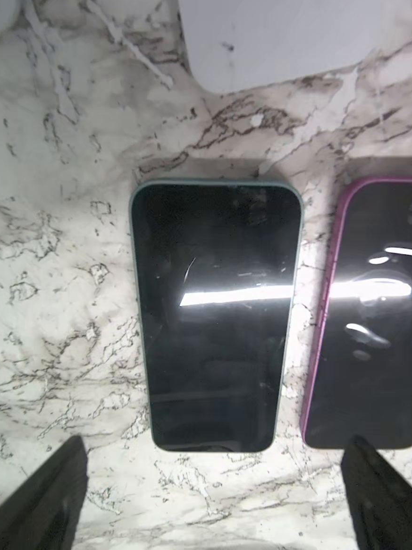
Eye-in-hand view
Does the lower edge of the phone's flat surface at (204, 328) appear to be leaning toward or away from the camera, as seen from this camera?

Away

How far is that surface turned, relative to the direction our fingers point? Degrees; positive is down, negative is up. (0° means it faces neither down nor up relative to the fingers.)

-2

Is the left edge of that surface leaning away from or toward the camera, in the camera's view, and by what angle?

2 deg toward

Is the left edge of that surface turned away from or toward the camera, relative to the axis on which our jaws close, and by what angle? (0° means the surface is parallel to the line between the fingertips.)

3 deg toward

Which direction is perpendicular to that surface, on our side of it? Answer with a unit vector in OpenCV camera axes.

[0.04, 0.42, -0.91]

